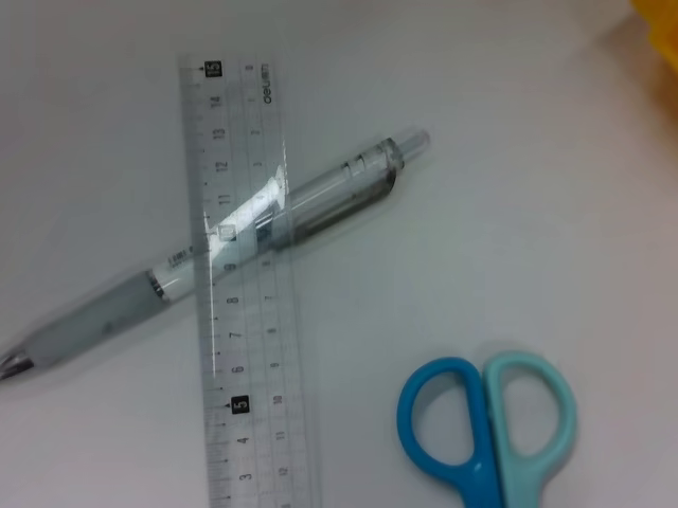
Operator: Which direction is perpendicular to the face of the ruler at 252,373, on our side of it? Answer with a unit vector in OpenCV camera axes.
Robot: [0.09, -0.19, -0.98]
